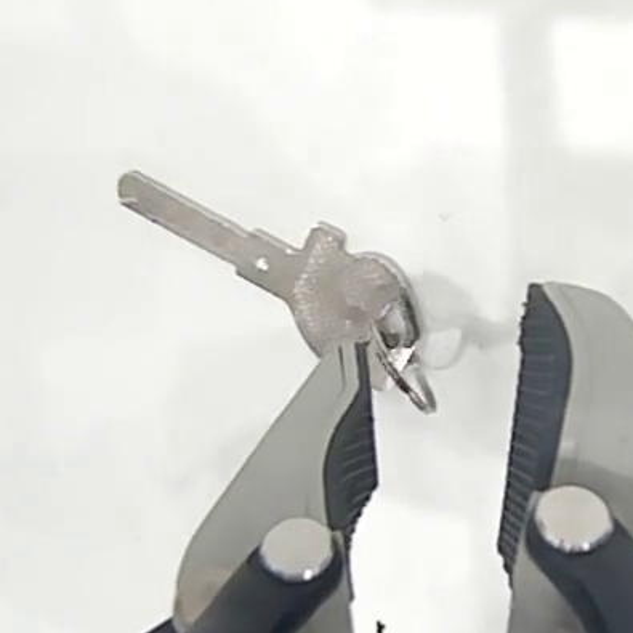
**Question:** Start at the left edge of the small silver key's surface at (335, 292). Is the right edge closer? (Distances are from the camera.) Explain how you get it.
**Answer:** Normal (right, down, forward): [-0.41, 0.26, -0.87]
Result: Yes

